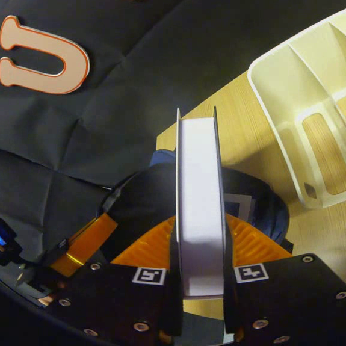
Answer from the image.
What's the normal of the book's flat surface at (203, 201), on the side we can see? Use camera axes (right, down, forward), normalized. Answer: (-0.15, -0.32, -0.94)
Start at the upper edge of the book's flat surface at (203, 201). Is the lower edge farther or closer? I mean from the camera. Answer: Closer.
